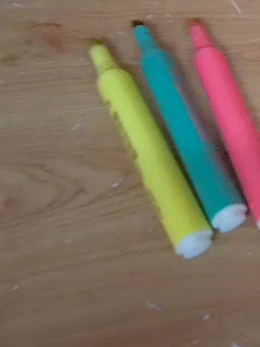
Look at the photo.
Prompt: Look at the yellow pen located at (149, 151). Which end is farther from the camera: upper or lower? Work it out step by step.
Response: Ends: upper (96, 42); lower (200, 254)
Axis, lower to upper (right, down, forward): x=-0.36, y=-0.80, z=0.48
Result: upper

